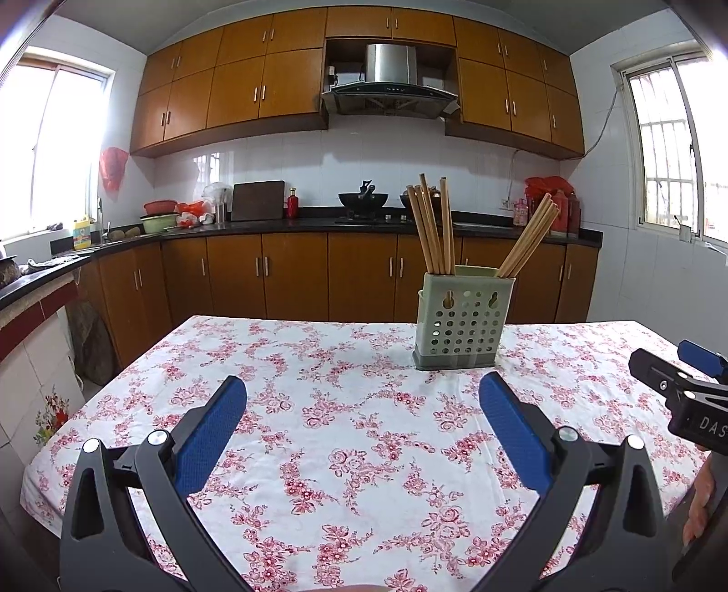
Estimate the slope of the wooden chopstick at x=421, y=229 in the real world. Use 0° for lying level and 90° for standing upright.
59 degrees
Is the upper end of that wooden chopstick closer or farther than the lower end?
closer
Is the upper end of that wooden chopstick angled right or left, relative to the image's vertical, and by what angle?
left by 14 degrees
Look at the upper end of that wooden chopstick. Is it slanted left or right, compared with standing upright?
left
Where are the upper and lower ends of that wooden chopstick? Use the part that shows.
x=409, y=185 and x=431, y=273
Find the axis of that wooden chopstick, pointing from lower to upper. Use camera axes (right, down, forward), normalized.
x=-0.32, y=-0.71, z=-0.63
